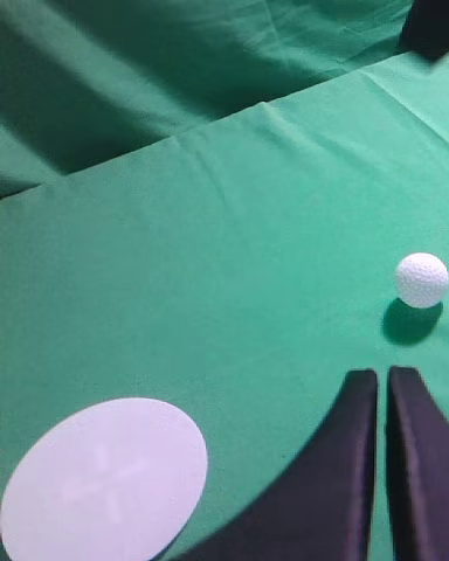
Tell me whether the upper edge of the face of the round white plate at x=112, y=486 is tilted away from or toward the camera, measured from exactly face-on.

away from the camera

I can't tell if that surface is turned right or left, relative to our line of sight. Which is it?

left

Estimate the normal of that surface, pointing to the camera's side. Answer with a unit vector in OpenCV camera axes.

[-0.21, -0.70, -0.68]

